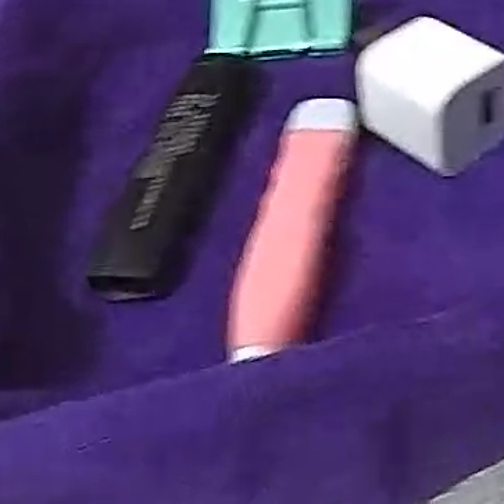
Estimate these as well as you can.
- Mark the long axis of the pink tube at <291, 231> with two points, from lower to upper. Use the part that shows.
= <259, 366> and <331, 98>
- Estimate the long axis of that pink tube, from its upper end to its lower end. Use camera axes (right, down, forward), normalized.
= x=-0.21, y=0.76, z=-0.62
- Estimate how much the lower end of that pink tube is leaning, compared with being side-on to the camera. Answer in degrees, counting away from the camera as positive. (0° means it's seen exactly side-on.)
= -41
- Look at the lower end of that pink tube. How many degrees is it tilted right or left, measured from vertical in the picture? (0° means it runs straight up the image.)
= 15 degrees left.
